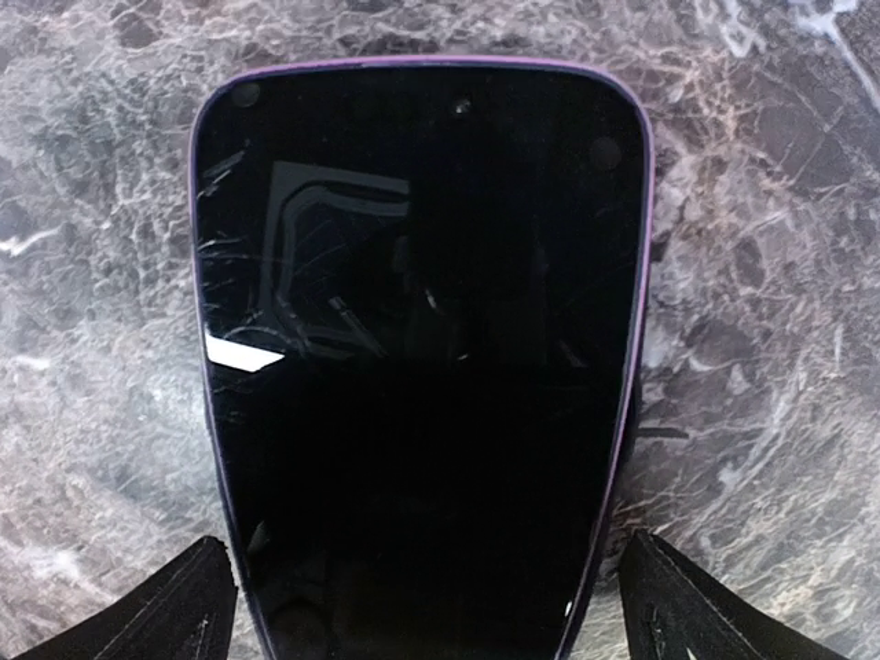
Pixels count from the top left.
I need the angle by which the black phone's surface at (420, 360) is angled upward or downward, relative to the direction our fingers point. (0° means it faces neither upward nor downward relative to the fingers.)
10 degrees up
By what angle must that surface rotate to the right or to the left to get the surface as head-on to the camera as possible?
Turn it 6 degrees right
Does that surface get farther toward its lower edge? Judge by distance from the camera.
Yes
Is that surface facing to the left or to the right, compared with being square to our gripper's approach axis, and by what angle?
5 degrees left
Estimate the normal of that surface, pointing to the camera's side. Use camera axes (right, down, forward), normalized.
(-0.06, 0.26, -0.96)
